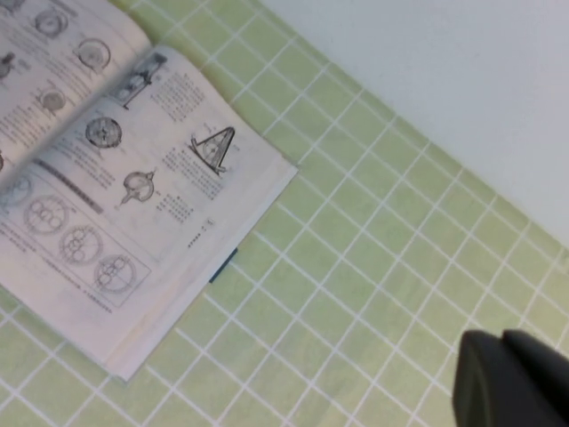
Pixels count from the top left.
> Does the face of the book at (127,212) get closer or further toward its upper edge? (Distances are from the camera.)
further
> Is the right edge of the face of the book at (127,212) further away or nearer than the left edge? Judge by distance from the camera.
further away
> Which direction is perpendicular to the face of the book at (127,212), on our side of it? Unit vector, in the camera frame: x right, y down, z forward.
[0.43, -0.22, -0.87]
